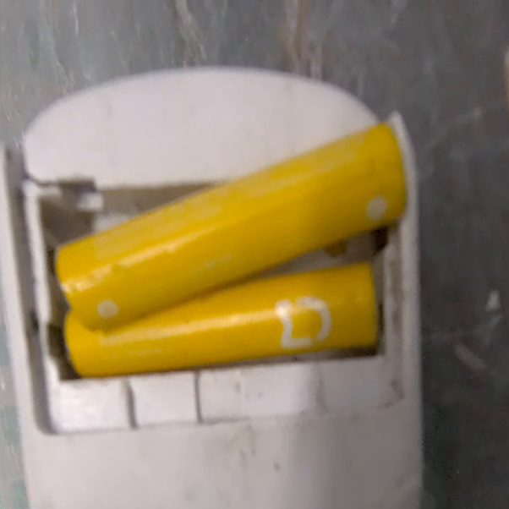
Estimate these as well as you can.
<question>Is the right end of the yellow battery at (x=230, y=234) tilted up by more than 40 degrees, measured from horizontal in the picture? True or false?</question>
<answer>false</answer>
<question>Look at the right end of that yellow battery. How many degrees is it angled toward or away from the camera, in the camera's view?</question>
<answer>3 degrees toward</answer>
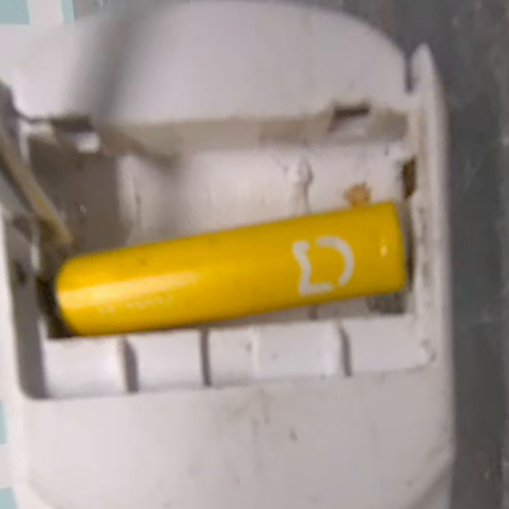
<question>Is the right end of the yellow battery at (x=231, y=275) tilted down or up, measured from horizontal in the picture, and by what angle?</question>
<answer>11 degrees up</answer>
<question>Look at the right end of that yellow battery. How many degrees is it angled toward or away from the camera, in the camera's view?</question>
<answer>5 degrees toward</answer>
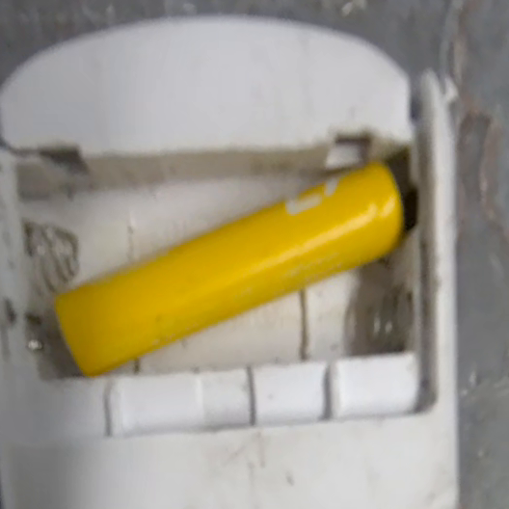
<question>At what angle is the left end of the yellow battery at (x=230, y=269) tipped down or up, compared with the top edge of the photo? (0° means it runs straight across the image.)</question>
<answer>23 degrees down</answer>
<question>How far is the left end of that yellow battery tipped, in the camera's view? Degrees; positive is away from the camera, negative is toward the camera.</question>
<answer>-3</answer>
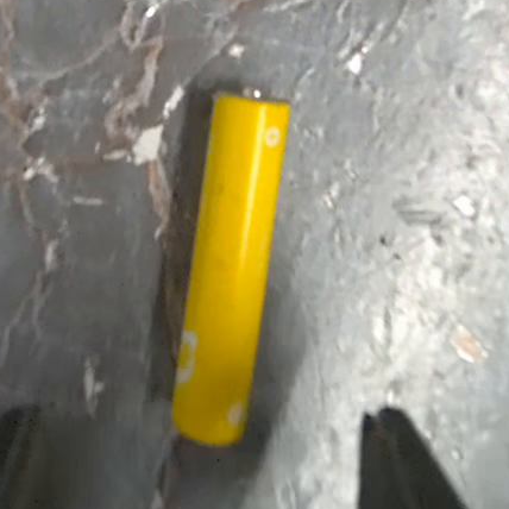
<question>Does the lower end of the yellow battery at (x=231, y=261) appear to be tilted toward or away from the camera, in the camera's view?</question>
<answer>away</answer>
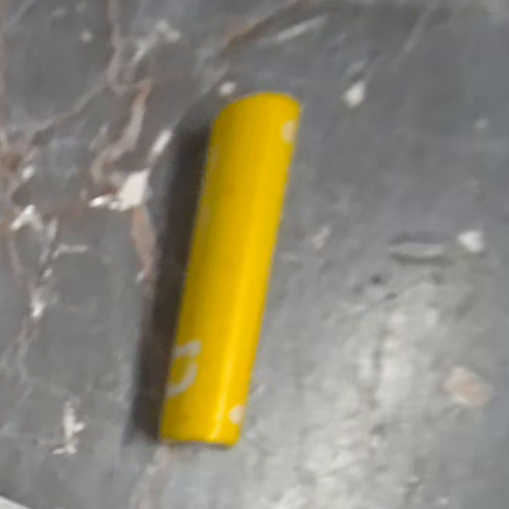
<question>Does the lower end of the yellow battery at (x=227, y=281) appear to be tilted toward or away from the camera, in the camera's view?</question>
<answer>toward</answer>
